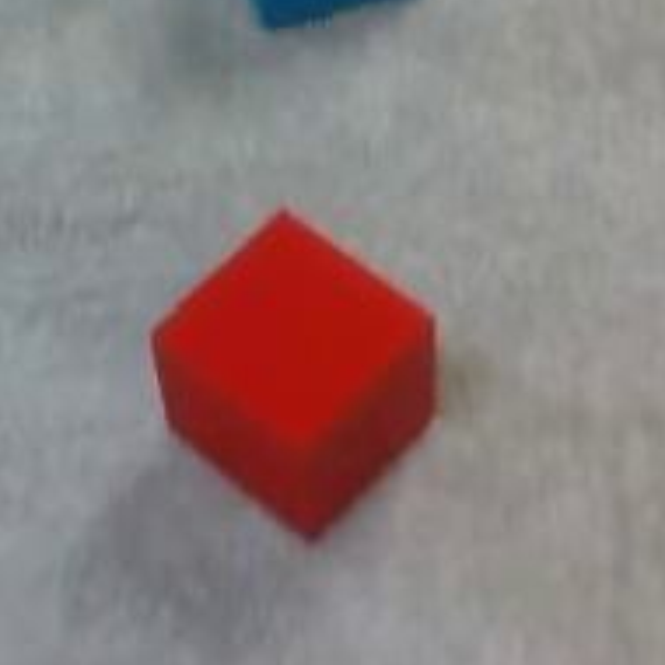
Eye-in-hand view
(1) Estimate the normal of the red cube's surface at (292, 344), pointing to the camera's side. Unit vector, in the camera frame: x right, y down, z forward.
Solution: [-0.05, -0.47, -0.88]
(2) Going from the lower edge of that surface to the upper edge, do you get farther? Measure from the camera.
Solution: Yes.
